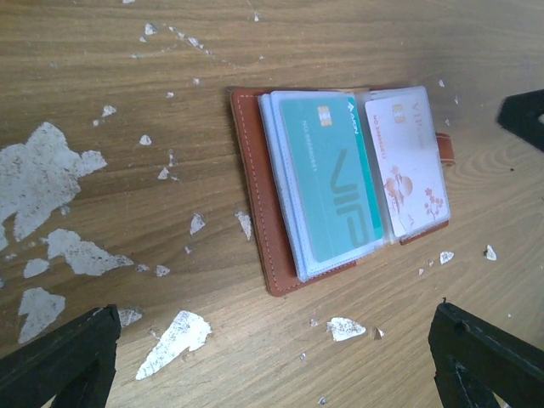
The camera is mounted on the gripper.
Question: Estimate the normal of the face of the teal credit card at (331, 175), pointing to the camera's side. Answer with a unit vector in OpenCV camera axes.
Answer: (0.52, -0.09, -0.85)

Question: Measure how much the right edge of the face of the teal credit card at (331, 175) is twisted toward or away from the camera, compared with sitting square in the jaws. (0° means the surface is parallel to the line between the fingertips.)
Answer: 32° away.

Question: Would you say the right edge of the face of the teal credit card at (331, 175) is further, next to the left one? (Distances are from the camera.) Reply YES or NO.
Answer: YES

